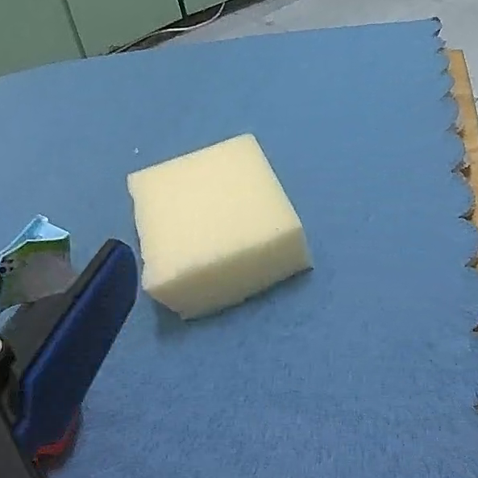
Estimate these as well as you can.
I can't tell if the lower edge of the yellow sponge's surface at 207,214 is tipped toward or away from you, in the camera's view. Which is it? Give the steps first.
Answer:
Normal (right, down, forward): [-0.27, -0.63, -0.73]
Result: Toward
